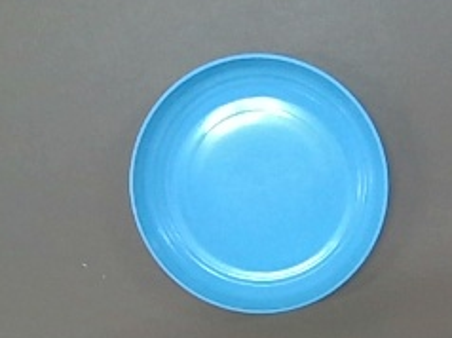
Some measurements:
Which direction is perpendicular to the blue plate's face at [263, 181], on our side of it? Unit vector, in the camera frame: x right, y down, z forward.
(-0.10, 0.05, -0.99)
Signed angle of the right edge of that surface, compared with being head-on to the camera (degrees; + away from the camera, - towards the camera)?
-3
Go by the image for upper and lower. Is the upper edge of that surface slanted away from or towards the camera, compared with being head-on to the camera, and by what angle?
Towards by 4°
